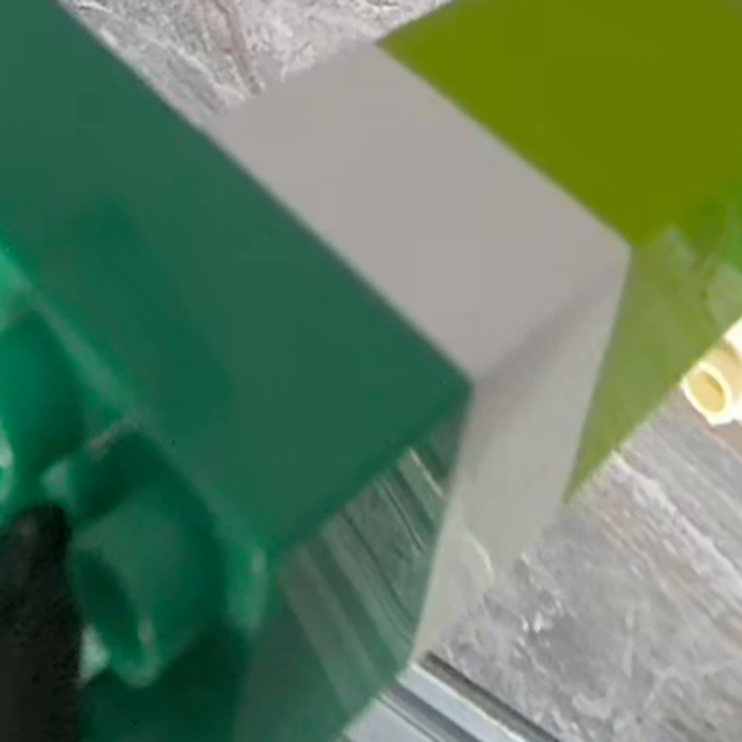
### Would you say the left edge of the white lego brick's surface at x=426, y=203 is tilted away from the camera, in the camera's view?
Nope

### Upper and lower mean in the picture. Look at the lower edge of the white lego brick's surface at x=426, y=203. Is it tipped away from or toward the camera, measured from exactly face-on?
Toward

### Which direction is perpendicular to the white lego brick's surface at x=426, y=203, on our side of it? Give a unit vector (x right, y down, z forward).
x=0.15, y=-0.64, z=-0.75

